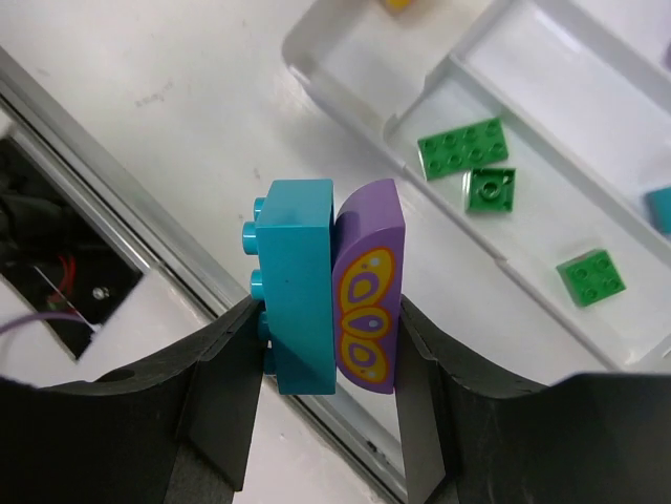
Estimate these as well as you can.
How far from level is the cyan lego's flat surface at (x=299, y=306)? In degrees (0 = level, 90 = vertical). 30 degrees
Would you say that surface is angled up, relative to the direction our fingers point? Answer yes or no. yes
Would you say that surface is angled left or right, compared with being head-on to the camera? left
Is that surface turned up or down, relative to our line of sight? down
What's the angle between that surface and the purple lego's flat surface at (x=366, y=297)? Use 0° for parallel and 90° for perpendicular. 3 degrees
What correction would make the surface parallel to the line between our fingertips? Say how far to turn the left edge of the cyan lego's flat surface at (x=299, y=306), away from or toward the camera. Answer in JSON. {"turn": "toward", "degrees": 4}
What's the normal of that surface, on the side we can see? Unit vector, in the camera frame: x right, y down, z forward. x=-0.10, y=0.53, z=-0.84
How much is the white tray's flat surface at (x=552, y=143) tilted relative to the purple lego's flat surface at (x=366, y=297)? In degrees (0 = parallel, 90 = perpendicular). 30 degrees
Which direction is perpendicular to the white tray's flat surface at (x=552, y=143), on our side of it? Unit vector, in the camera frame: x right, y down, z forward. x=-0.20, y=0.03, z=-0.98
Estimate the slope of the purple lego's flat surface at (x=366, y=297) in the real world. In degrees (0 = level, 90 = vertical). 30 degrees
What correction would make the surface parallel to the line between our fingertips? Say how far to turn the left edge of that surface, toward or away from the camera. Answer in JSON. {"turn": "toward", "degrees": 1}
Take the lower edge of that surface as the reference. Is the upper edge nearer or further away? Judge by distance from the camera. nearer
